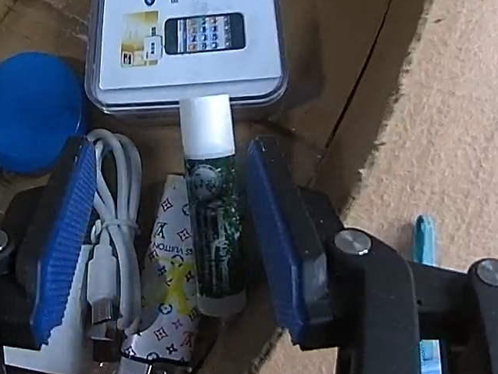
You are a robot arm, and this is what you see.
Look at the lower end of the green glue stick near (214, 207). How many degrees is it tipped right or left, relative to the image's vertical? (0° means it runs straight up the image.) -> right by 6°
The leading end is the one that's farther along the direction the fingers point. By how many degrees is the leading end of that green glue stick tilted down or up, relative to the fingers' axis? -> up by 65°
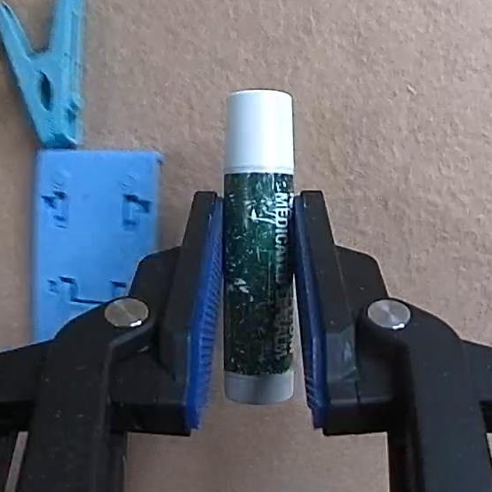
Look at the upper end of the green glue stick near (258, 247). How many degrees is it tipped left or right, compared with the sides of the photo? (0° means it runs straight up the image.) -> 0°
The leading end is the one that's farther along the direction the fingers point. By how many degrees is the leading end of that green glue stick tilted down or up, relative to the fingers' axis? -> up by 61°
